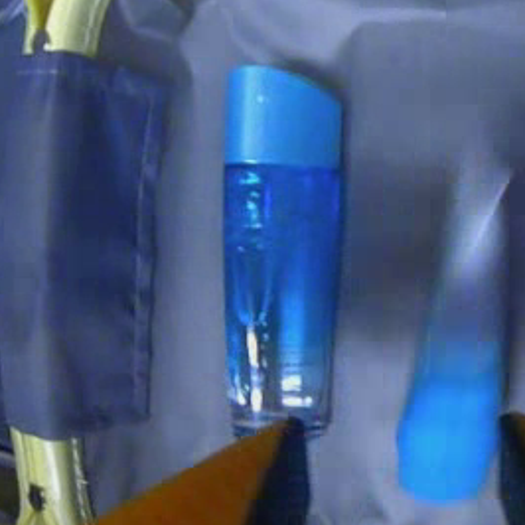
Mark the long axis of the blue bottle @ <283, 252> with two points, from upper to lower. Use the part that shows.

<294, 68> and <279, 436>

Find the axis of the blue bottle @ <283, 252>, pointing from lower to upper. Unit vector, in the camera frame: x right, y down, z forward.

(0.04, -0.99, -0.14)

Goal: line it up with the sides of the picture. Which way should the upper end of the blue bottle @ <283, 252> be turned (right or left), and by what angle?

turn it 2° left

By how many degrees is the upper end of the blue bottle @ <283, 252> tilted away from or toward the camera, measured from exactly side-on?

8° toward the camera

